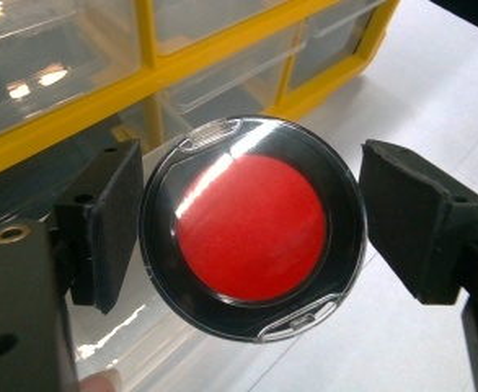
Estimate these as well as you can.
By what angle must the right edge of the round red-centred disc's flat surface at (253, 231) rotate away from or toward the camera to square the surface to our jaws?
turn it 2 deg toward the camera

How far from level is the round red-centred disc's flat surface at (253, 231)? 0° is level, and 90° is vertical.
21 deg

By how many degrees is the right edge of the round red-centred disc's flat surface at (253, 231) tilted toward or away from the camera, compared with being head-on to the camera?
6 deg away from the camera

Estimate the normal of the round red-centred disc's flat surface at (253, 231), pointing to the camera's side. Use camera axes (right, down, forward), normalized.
[0.06, -0.20, -0.98]

